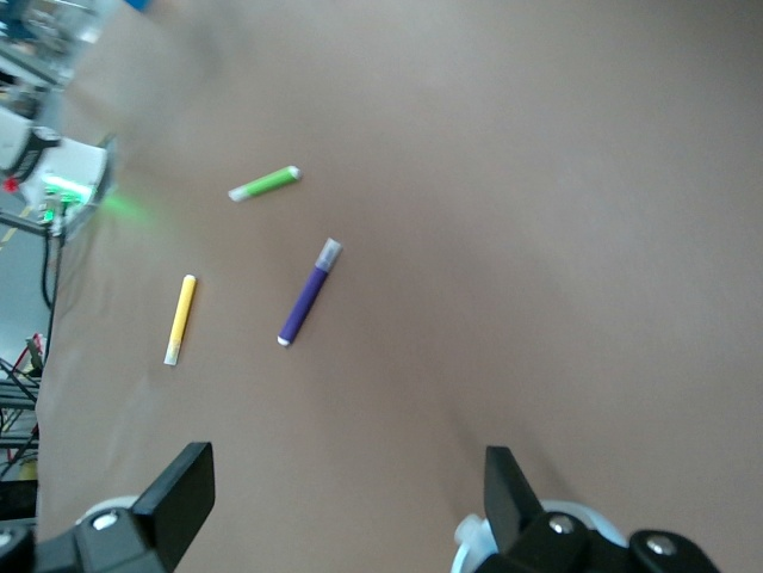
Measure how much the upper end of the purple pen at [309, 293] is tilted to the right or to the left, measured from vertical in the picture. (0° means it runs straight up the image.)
27° to the right
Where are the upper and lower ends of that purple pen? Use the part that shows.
[336, 241] and [282, 345]
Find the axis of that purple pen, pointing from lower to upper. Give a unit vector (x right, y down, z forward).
[0.46, -0.89, 0.00]
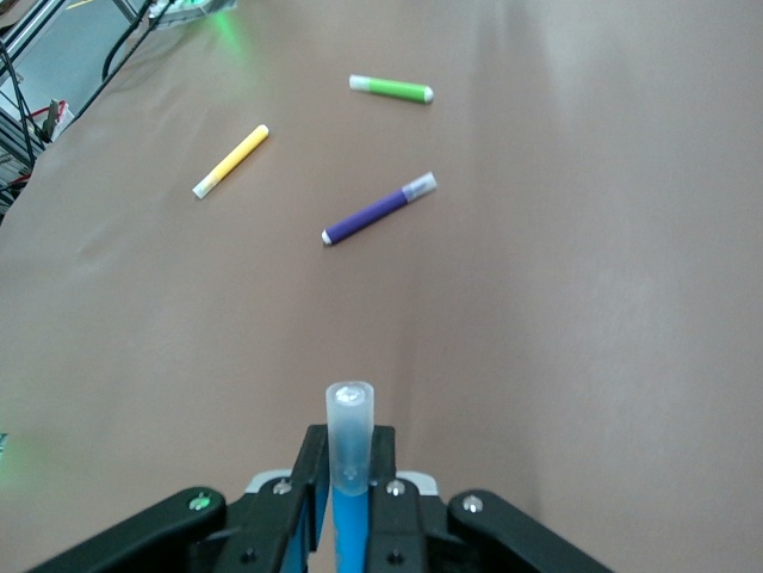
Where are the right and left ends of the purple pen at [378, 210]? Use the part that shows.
[434, 179] and [323, 240]
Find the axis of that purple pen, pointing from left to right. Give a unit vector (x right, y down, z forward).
[0.87, -0.48, -0.01]
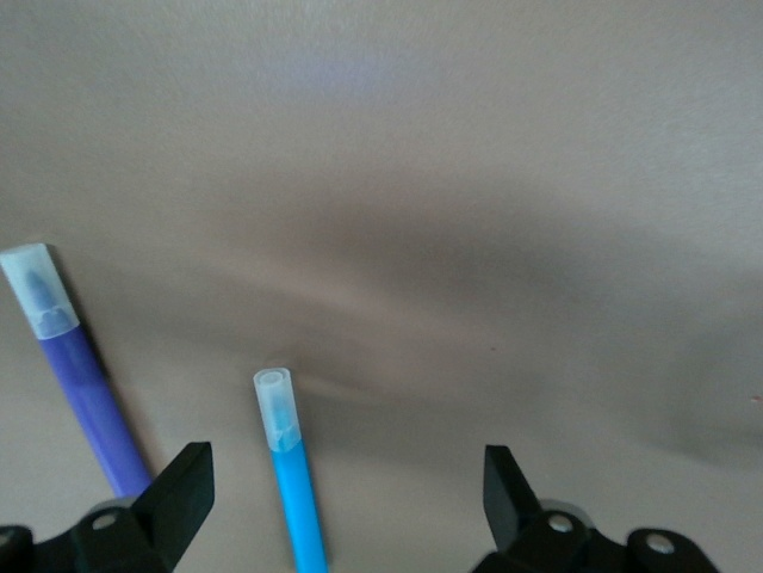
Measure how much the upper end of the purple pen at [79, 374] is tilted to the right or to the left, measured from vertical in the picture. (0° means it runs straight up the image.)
26° to the left
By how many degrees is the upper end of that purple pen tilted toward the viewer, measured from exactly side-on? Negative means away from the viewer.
21
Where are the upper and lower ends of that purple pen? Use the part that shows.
[18, 247] and [137, 494]
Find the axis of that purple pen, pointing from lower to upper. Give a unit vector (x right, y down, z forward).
[-0.18, -0.92, -0.35]
